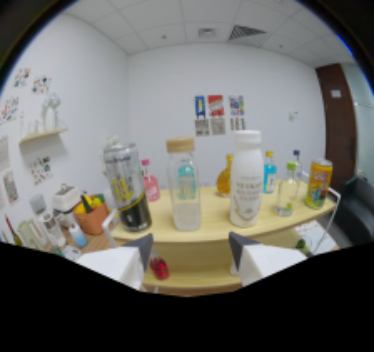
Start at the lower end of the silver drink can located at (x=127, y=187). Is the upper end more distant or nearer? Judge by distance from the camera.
Nearer.
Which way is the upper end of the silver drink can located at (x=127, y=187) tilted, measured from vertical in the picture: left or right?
Left.
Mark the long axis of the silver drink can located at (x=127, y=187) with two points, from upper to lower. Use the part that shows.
(x=119, y=143) and (x=140, y=230)
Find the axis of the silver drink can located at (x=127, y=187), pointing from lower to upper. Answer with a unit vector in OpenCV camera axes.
(-0.09, -0.94, -0.32)
